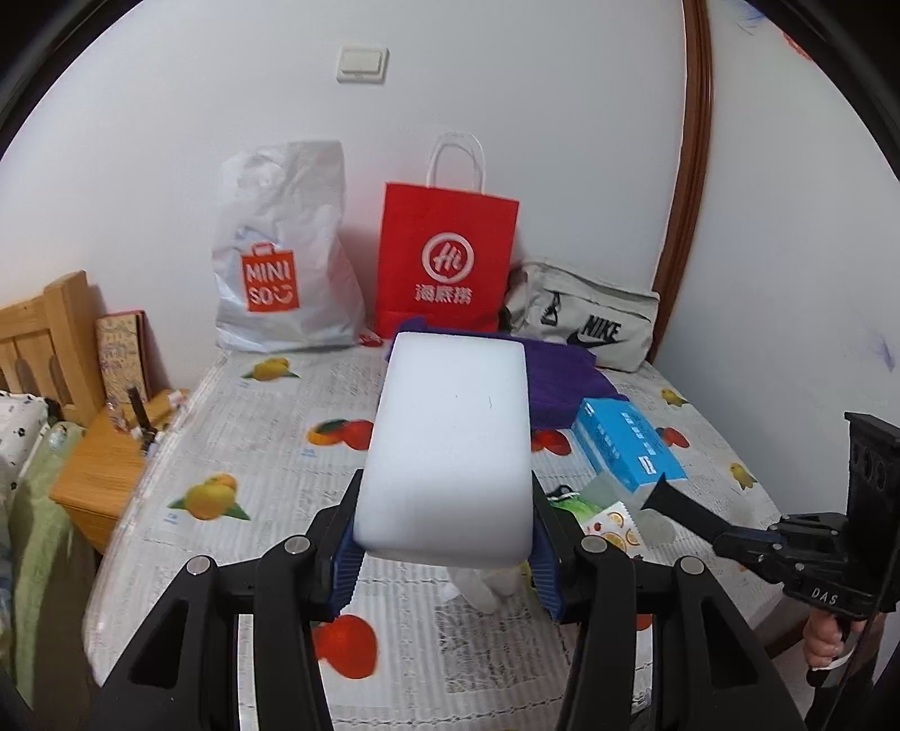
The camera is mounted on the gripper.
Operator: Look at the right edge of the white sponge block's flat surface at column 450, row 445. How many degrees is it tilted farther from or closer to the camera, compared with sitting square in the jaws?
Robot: 0 degrees.
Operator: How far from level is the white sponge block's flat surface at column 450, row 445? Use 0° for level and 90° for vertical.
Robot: 21 degrees.
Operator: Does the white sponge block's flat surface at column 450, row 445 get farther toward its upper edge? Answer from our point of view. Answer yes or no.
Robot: Yes.
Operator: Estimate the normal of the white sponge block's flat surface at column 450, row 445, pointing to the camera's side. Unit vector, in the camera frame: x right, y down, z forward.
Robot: [0.02, -0.66, -0.75]
